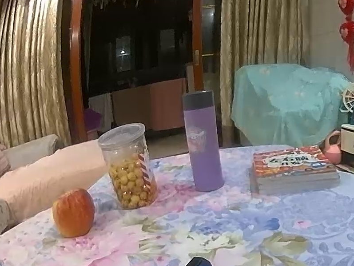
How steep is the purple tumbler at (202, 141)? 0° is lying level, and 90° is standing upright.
89 degrees
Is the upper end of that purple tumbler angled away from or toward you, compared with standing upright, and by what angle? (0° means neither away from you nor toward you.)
away from me by 1 degree
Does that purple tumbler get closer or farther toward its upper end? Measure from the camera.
closer
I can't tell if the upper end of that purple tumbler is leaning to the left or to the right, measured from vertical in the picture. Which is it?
to the left
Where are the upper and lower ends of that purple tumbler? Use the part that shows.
(196, 91) and (210, 191)
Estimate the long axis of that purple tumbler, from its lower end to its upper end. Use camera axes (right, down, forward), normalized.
x=-0.17, y=-0.97, z=-0.15
